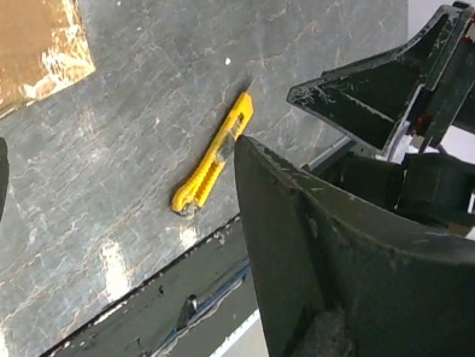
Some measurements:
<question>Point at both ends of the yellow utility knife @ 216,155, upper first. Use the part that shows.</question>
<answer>250,95 and 182,216</answer>
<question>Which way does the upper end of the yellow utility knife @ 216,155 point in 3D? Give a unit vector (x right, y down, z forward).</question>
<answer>x=0.45, y=-0.83, z=0.35</answer>
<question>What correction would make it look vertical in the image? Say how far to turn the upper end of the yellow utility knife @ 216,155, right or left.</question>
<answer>turn it left by 29 degrees</answer>
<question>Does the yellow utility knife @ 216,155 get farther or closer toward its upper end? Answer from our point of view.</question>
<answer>farther</answer>
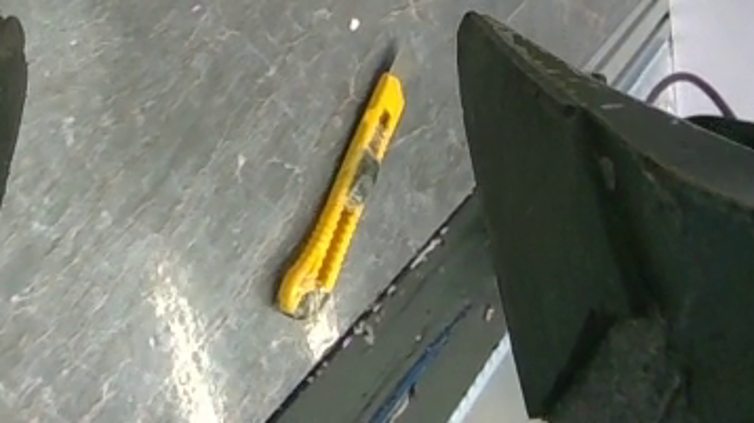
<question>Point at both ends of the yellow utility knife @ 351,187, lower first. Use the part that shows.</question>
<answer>295,319 and 403,63</answer>
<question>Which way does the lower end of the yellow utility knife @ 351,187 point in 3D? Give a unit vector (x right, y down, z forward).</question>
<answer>x=-0.38, y=0.89, z=-0.25</answer>
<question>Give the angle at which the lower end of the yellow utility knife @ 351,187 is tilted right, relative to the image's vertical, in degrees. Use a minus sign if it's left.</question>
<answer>-23</answer>
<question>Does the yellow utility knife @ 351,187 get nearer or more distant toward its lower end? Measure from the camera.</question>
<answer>nearer</answer>
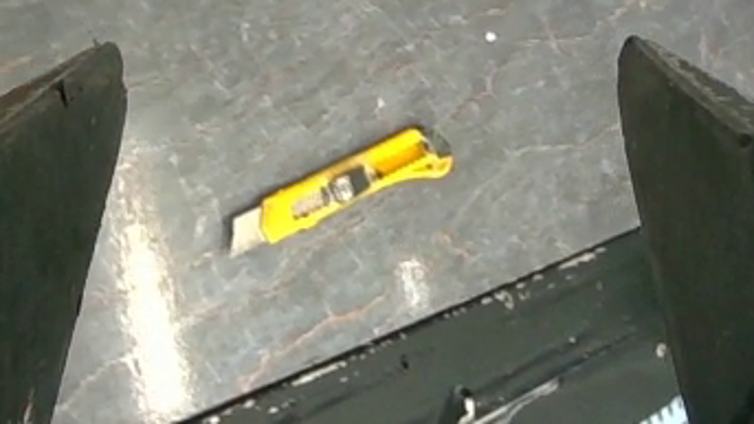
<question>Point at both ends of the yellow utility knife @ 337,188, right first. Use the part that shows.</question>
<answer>444,137 and 227,241</answer>
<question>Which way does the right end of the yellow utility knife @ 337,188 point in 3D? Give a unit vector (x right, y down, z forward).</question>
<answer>x=0.79, y=-0.39, z=0.48</answer>
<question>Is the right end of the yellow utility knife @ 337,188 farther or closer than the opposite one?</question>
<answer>farther</answer>
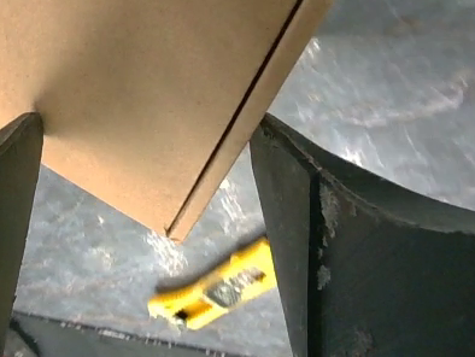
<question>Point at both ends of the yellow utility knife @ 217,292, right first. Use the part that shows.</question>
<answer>278,259 and 154,325</answer>
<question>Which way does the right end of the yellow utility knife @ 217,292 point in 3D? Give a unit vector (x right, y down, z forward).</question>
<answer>x=0.53, y=-0.44, z=-0.72</answer>
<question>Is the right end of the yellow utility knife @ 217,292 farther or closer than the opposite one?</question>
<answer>closer</answer>
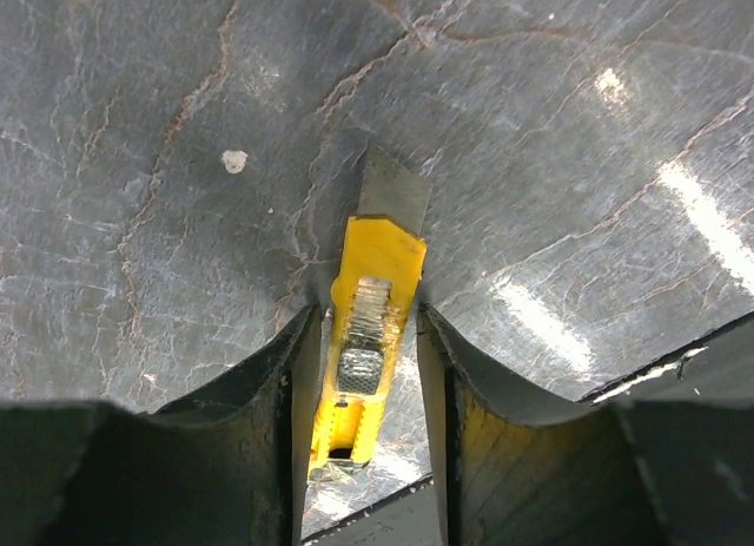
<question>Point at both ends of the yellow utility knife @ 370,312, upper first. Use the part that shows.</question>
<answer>404,153 and 333,481</answer>
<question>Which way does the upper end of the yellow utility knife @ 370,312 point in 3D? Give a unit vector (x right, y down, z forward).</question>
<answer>x=0.17, y=-0.81, z=-0.56</answer>
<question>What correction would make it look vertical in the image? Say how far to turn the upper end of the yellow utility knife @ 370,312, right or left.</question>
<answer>turn it left by 12 degrees</answer>
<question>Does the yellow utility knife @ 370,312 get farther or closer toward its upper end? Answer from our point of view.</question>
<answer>closer</answer>
